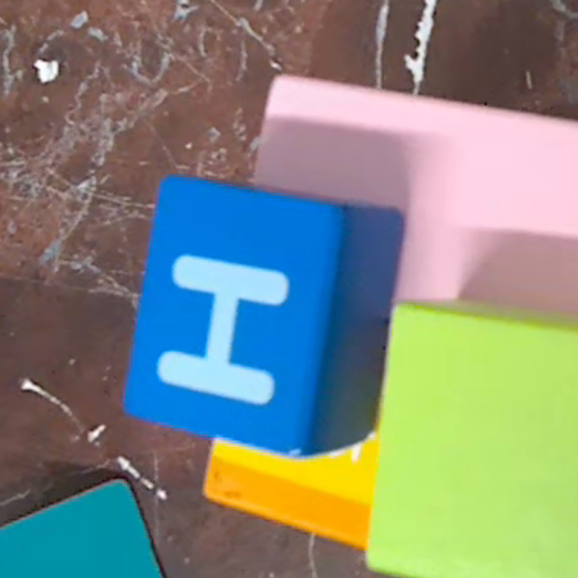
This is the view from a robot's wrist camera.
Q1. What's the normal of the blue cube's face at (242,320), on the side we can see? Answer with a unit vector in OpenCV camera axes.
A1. x=-0.62, y=0.01, z=-0.79

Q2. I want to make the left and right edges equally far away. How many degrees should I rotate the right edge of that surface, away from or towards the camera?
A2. Turn it away from the camera by 40°.

